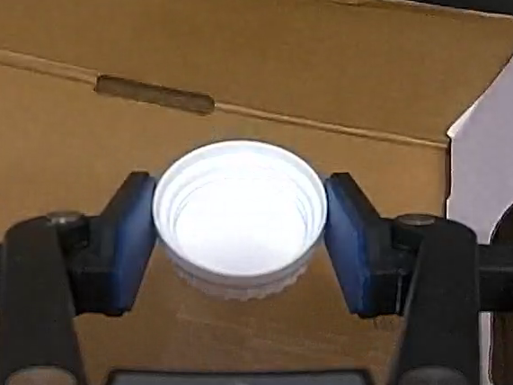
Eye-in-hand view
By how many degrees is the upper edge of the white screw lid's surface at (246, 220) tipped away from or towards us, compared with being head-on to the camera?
34° away.
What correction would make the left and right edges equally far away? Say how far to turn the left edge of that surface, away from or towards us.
0°.
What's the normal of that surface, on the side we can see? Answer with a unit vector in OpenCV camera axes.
[0.00, -0.59, -0.80]
